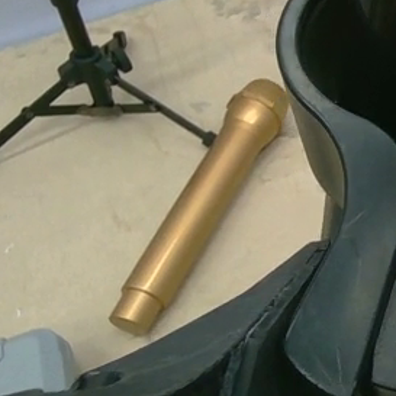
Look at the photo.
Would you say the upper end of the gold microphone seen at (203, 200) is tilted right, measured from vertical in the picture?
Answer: Yes
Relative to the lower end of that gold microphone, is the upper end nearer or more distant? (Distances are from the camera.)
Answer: More distant
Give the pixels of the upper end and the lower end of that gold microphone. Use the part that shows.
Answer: (275, 83) and (124, 330)
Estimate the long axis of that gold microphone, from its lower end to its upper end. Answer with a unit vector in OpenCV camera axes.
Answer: x=0.44, y=-0.77, z=0.47
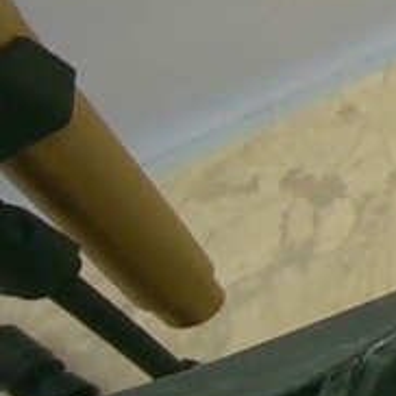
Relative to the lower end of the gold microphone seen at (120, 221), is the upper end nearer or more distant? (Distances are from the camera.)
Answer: Nearer
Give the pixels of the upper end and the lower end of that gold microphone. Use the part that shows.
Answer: (25, 114) and (206, 320)
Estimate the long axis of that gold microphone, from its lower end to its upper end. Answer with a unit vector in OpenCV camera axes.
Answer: x=-0.37, y=-0.62, z=-0.70
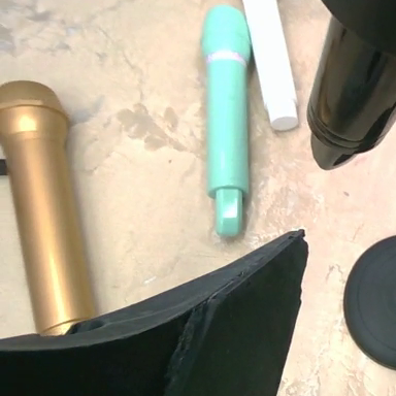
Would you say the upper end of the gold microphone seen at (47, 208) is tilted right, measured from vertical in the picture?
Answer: No
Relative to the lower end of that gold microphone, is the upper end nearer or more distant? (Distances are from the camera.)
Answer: More distant
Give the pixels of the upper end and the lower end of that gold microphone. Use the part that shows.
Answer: (27, 81) and (67, 333)
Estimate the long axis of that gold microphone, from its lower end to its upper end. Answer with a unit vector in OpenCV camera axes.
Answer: x=-0.23, y=-0.86, z=0.45
